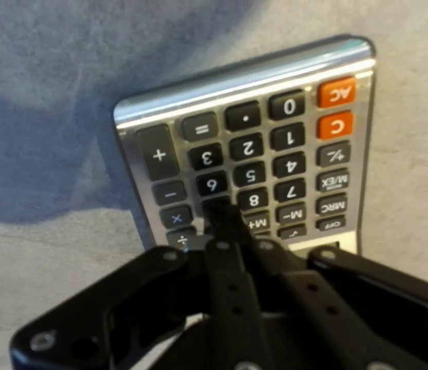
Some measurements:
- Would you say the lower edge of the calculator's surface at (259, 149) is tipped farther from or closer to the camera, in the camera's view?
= Farther.
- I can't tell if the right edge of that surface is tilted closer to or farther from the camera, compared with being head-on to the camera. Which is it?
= Farther.
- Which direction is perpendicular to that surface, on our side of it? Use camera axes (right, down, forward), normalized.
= x=0.19, y=0.57, z=-0.80
